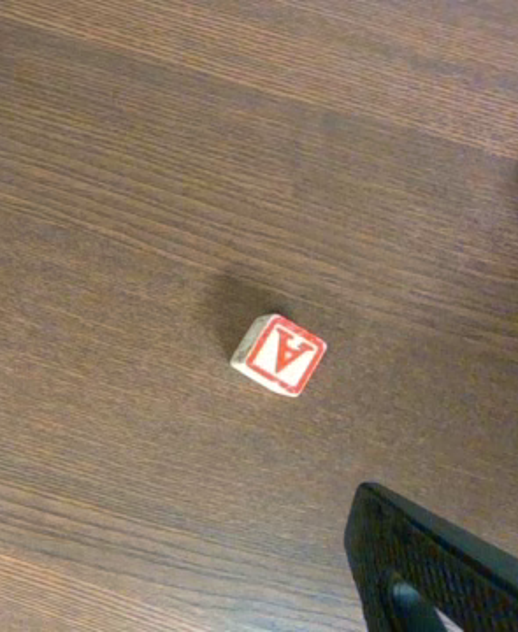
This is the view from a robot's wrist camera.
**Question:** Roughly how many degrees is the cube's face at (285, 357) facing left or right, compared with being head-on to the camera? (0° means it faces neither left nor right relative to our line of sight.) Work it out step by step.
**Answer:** Normal (right, down, forward): (0.25, -0.06, -0.97)
Result: right by 17 degrees

